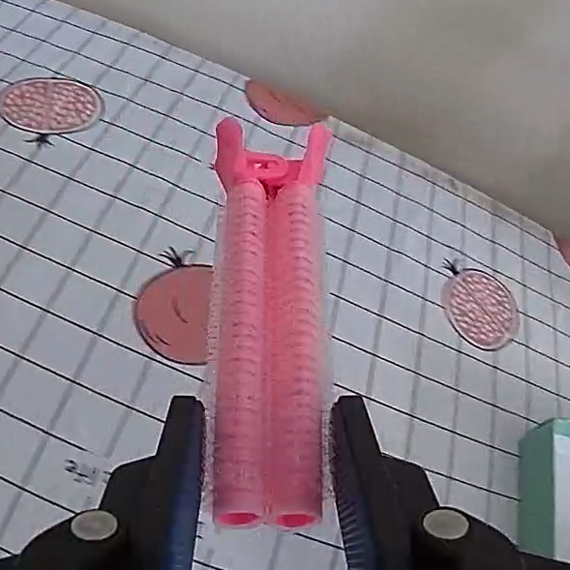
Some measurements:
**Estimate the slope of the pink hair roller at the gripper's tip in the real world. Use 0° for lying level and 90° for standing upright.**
1 degree

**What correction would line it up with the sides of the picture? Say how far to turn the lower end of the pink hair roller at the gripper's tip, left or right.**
Turn it right by 2 degrees

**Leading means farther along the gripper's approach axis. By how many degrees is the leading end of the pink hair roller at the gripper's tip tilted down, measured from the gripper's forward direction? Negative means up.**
-37

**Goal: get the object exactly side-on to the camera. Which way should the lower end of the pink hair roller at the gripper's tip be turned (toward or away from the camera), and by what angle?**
Turn it away from the camera by 36 degrees

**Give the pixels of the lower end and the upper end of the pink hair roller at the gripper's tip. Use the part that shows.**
x=261, y=528 and x=272, y=118

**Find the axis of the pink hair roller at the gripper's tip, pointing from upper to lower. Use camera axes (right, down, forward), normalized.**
(0.00, 0.82, -0.58)

